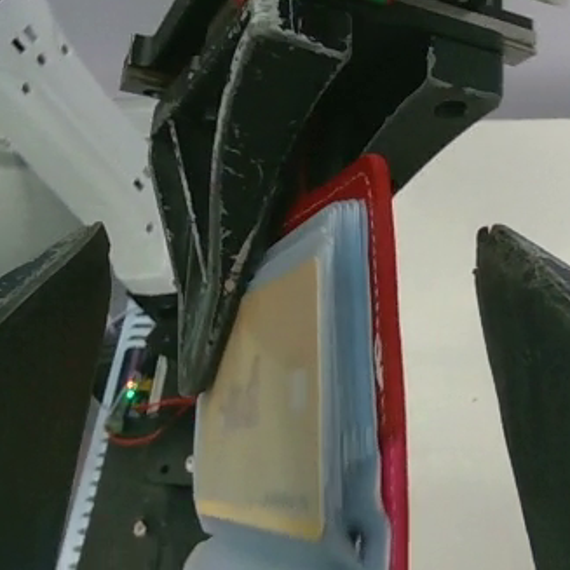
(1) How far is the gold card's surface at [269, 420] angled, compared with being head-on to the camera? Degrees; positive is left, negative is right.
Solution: 69
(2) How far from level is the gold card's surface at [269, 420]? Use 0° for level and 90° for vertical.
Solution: 63 deg
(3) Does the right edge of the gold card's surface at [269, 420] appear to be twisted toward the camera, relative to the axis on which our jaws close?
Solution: yes
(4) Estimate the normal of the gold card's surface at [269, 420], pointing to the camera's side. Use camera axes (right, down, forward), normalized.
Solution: (-0.93, -0.11, -0.36)
